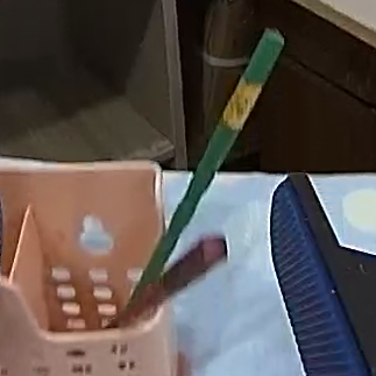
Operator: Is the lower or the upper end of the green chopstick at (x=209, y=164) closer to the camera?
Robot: the upper end
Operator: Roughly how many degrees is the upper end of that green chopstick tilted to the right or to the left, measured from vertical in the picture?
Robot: 28 deg to the right
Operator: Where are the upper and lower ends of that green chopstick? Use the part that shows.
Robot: (x=277, y=30) and (x=139, y=295)
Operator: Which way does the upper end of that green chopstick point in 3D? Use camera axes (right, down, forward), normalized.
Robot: (0.42, -0.80, -0.42)
